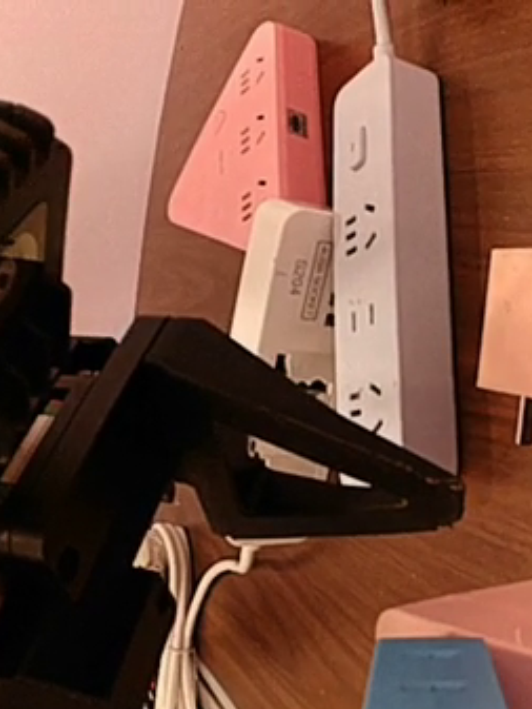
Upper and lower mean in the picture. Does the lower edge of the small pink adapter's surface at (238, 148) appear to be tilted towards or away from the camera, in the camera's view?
Towards the camera
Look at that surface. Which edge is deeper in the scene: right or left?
The left edge
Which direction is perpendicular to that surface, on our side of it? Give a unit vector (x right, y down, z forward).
x=-0.83, y=-0.12, z=-0.55
